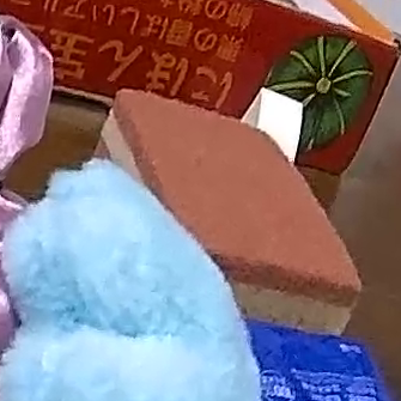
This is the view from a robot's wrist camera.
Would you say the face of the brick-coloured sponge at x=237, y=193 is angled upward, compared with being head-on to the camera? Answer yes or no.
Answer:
yes
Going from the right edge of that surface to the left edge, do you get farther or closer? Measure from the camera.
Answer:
closer
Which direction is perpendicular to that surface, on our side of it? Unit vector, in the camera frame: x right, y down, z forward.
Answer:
[0.40, -0.81, -0.44]
